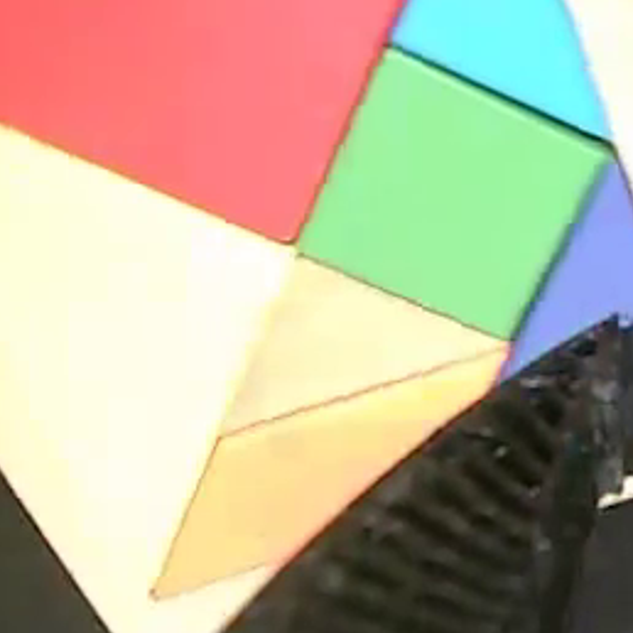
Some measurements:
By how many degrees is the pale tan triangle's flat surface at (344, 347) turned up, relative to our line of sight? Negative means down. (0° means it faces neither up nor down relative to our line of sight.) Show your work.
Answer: Normal (right, down, forward): [-0.22, 0.41, -0.89]
Result: -26
